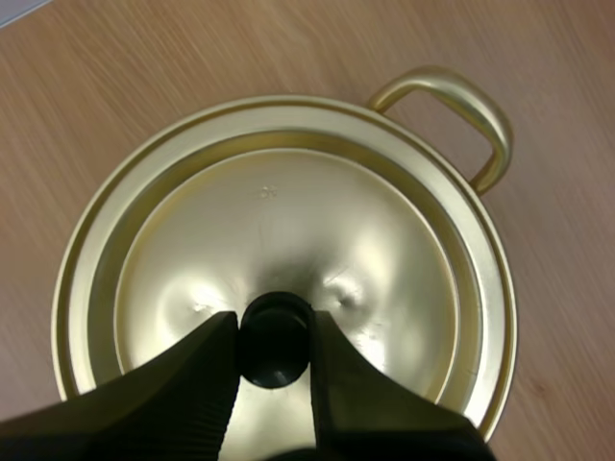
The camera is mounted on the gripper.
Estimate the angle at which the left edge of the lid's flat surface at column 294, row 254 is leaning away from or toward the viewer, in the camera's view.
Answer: 4° away from the viewer.
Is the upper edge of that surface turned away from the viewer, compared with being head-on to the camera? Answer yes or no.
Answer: No.
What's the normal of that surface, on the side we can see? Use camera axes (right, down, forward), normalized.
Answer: (-0.04, 0.10, -0.99)
